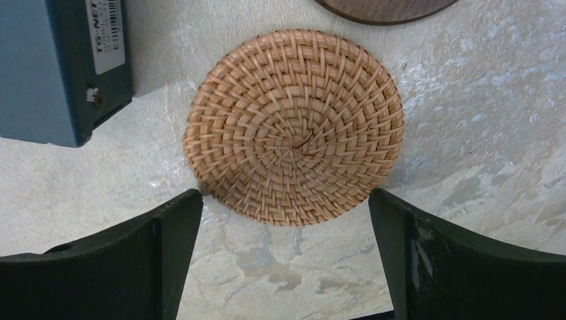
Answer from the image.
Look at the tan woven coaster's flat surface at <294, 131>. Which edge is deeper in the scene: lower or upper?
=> the lower edge
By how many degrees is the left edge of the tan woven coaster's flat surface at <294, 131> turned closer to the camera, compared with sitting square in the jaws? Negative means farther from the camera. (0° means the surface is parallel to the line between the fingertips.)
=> -1
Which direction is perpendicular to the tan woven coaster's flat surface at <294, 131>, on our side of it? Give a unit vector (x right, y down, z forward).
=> [-0.03, 0.48, -0.88]
